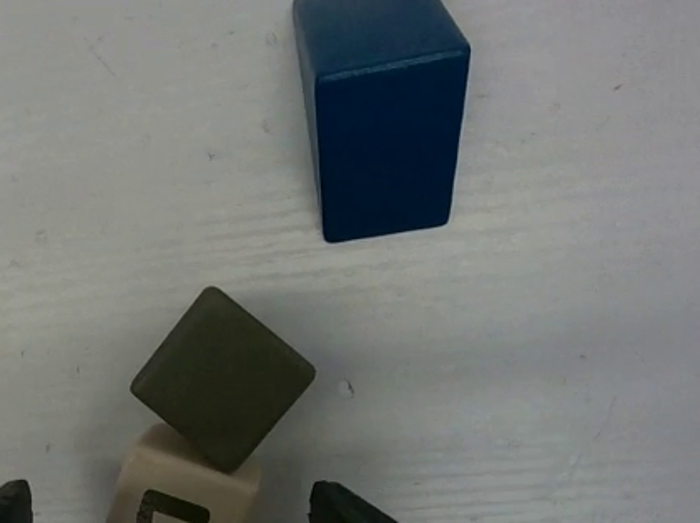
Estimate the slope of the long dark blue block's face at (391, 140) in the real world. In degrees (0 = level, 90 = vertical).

45 degrees

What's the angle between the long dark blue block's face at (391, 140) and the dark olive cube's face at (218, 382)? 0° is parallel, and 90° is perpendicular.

45 degrees

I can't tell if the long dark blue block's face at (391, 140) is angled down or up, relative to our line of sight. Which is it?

down

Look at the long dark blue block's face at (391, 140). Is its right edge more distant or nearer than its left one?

more distant

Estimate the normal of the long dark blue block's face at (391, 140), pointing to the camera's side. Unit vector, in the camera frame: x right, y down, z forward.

(0.19, 0.63, -0.75)

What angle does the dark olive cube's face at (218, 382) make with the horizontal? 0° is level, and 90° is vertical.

0 degrees

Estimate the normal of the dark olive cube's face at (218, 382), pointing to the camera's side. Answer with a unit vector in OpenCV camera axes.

(0.12, -0.08, -0.99)

